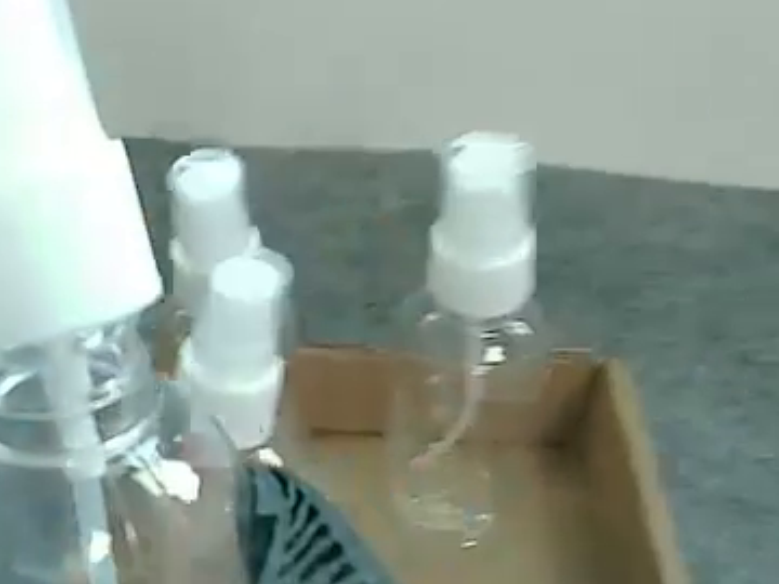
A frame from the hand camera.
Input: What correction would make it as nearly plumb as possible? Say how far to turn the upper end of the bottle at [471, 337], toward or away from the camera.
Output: turn it away from the camera by 6°
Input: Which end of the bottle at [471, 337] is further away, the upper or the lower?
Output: the lower end
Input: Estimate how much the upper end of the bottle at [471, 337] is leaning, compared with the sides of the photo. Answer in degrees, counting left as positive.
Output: -9
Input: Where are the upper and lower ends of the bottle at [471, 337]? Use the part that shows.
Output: [504, 133] and [438, 540]
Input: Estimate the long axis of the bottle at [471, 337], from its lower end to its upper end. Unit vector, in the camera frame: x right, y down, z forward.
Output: [0.03, -0.62, -0.78]
